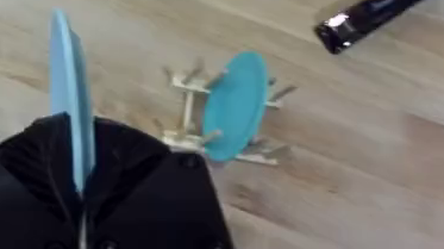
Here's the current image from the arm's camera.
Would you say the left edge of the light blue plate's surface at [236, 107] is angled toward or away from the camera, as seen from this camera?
away from the camera
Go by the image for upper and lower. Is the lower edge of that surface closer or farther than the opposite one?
closer
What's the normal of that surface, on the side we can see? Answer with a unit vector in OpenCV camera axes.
[-0.86, -0.26, -0.44]
